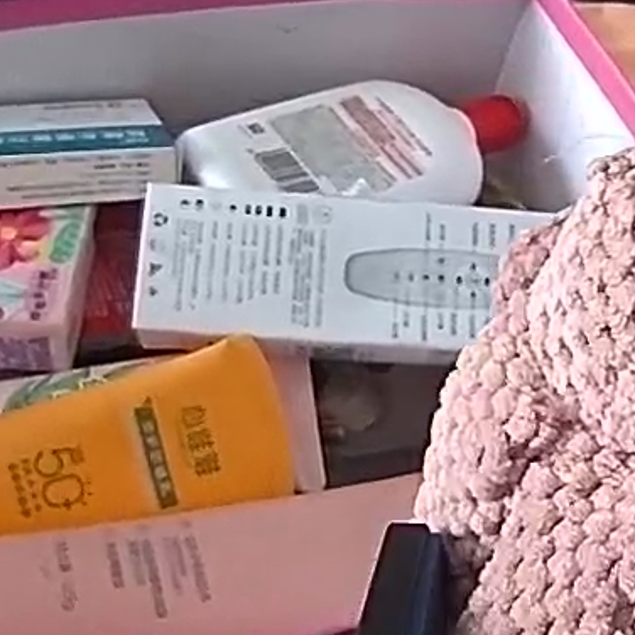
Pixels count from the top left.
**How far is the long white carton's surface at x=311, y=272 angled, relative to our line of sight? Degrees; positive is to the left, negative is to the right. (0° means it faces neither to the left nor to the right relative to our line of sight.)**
-4

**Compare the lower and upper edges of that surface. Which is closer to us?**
Lower.

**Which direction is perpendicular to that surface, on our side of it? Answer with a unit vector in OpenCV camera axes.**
(0.07, -0.20, -0.98)

